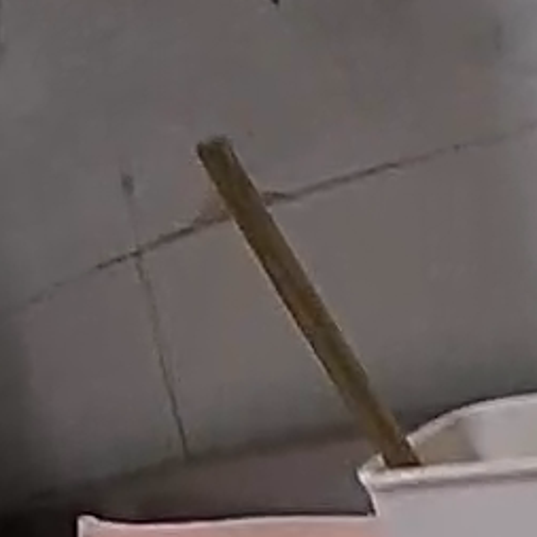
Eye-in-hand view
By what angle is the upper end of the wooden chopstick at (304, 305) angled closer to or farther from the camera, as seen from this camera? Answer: Closer to the camera by 4 deg
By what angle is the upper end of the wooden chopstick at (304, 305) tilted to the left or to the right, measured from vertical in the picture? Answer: To the left by 31 deg
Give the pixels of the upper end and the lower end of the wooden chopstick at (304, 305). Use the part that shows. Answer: (206, 138) and (408, 472)
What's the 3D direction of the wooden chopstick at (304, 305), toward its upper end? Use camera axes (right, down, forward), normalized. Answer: x=-0.54, y=-0.84, z=-0.02
